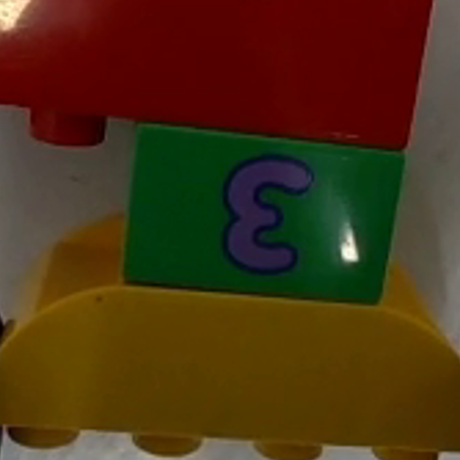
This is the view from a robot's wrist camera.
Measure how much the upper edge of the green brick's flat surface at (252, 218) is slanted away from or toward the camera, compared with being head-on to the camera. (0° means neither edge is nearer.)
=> Toward by 9°.
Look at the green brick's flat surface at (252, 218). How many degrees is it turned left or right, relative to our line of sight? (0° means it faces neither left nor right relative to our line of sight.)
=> Right by 5°.
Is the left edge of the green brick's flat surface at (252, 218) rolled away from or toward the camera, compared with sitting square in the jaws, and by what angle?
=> Toward by 7°.
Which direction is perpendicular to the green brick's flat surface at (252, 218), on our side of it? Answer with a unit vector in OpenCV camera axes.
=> x=0.06, y=0.17, z=-0.98
